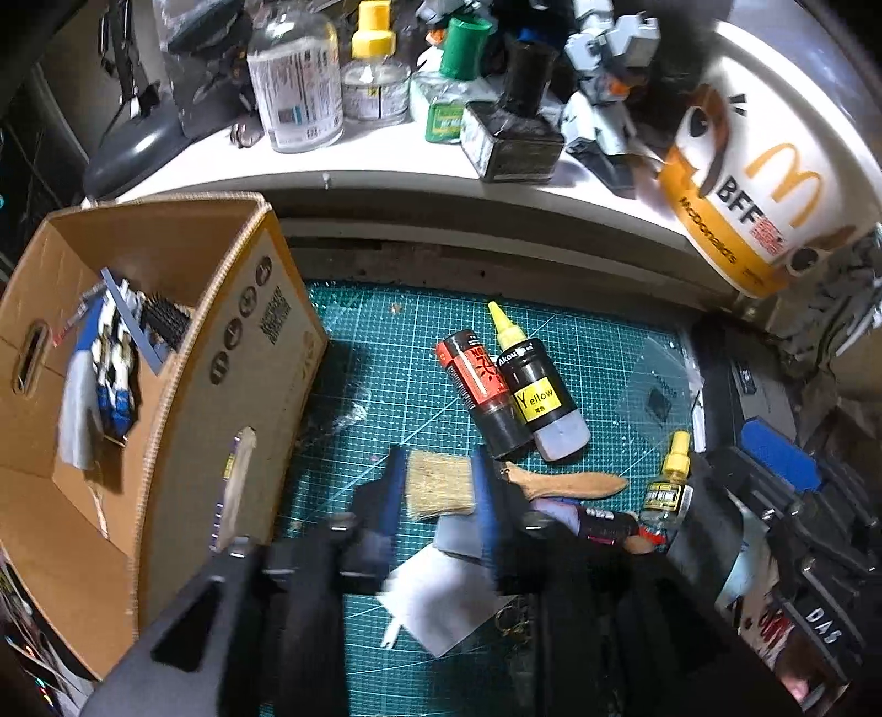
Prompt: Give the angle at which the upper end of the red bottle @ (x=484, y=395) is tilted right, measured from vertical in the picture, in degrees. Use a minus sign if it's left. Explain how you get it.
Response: Ends: upper (x=451, y=333); lower (x=517, y=458)
Result: -28

